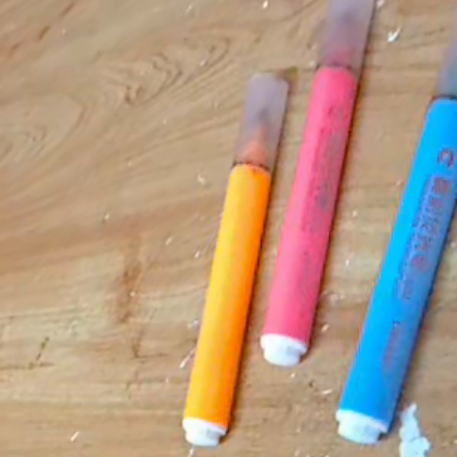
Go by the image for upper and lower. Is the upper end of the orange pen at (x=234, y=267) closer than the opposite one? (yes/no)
no
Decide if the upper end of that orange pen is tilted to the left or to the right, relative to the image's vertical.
to the right
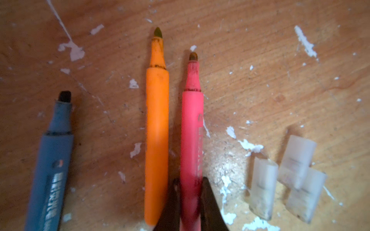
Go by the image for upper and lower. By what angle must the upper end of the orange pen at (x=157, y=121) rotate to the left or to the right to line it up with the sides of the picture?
0 degrees
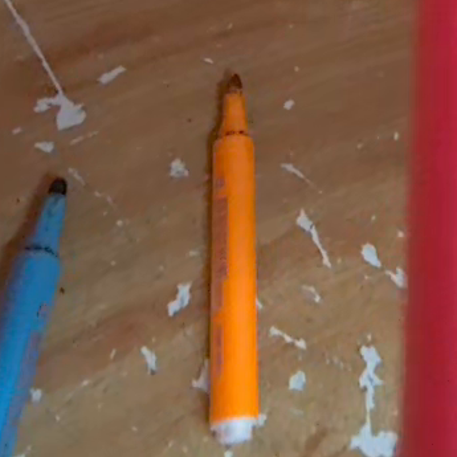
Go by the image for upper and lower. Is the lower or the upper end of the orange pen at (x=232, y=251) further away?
the upper end
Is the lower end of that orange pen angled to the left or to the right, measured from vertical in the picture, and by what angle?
0 degrees
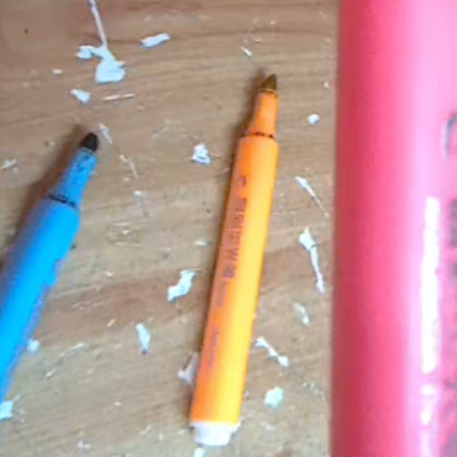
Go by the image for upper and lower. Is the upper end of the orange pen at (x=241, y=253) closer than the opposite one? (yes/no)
no
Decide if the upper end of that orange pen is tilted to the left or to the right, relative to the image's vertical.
to the right
